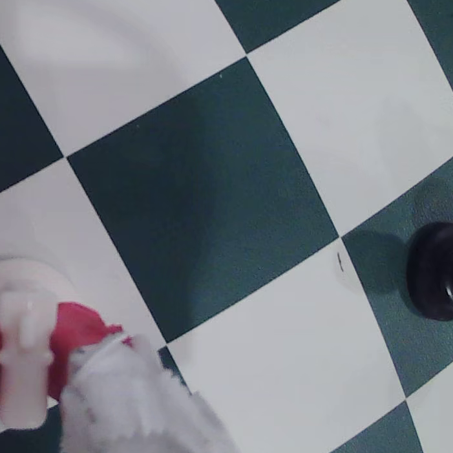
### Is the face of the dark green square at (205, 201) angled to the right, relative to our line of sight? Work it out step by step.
Normal (right, down, forward): x=0.23, y=0.04, z=-0.97
Result: Yes.

